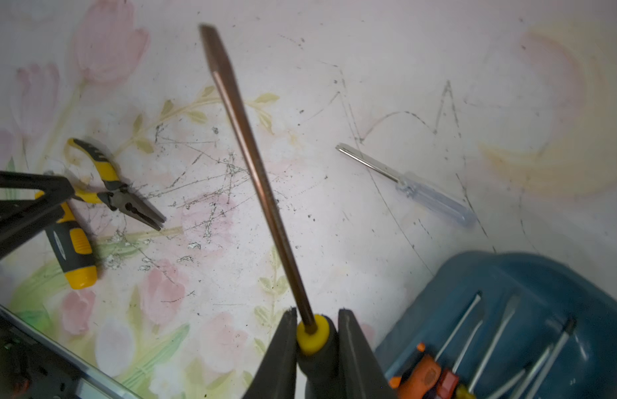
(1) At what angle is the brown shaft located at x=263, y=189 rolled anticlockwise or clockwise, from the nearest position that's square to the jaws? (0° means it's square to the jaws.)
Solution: Anticlockwise by 15 deg
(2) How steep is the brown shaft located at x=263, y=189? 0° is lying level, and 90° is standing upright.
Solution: 24 deg
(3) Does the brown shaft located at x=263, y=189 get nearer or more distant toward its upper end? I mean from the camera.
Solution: Nearer
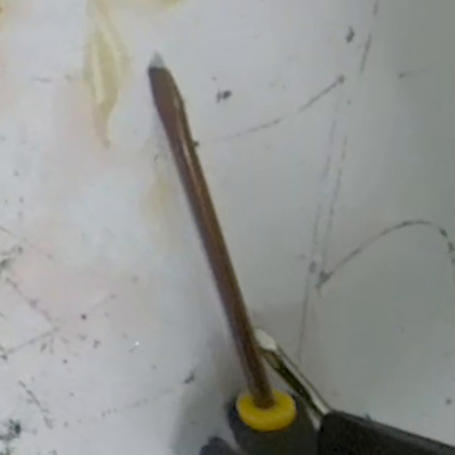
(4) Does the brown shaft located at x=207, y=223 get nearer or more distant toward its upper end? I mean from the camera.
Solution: Nearer
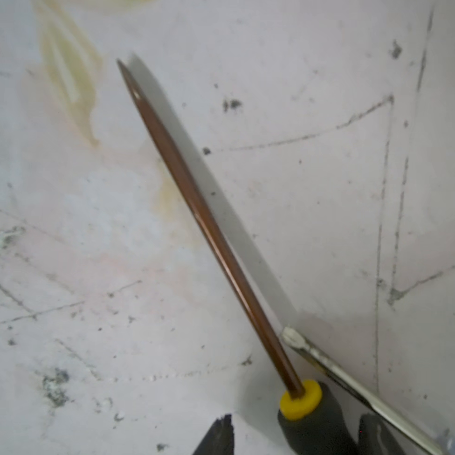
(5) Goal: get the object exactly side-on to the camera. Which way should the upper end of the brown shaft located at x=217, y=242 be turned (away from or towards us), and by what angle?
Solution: Turn it away from us by 2 deg
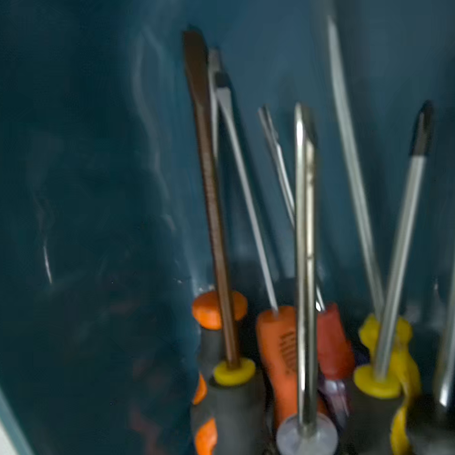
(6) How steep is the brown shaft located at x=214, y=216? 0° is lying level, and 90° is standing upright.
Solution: 10 deg
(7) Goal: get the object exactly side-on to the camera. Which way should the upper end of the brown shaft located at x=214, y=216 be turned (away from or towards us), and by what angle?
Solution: Turn it away from us by 2 deg
